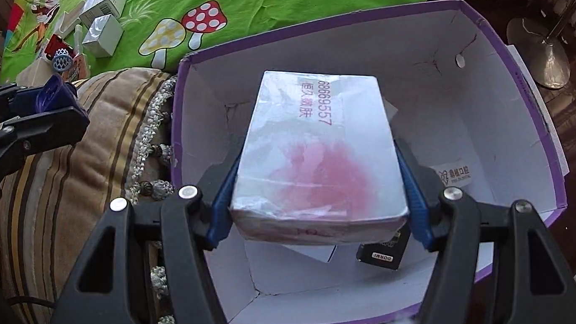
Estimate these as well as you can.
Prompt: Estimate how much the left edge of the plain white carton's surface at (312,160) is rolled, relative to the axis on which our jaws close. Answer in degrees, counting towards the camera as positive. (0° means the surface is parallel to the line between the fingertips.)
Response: 4

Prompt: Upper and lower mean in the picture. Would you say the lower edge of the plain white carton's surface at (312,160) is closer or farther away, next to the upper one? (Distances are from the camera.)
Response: closer

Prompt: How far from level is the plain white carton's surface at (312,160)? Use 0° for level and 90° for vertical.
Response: 18°

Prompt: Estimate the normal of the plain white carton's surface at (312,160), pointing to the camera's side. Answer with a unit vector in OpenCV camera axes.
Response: [-0.03, -0.51, -0.86]

